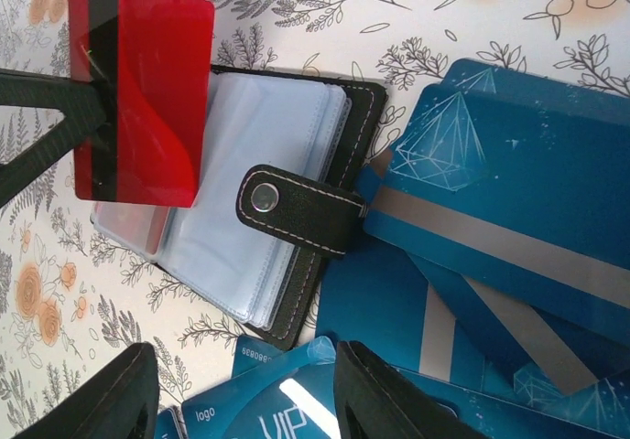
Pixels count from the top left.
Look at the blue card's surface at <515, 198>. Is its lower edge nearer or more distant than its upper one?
nearer
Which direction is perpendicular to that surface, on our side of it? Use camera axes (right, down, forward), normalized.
x=-0.44, y=-0.14, z=-0.89
